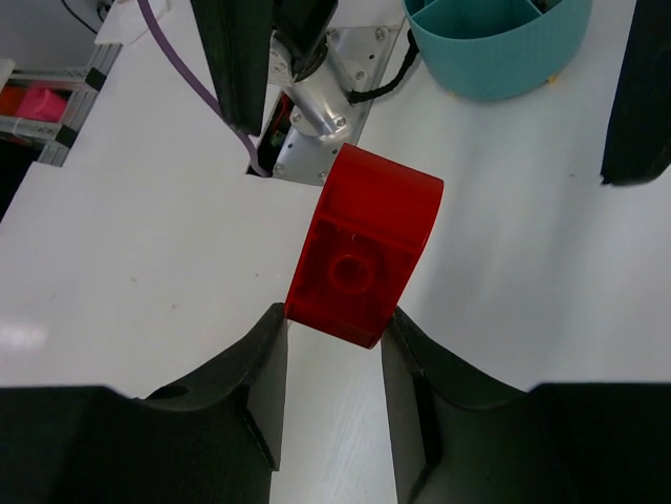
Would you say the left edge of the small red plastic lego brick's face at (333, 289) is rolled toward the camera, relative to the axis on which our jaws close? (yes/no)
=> No.
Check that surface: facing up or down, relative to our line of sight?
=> Down.
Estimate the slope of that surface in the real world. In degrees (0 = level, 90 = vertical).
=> 45°.
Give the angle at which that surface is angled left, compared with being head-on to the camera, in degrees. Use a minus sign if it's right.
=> 14
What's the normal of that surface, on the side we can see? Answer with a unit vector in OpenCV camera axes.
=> [-0.20, 0.43, -0.88]
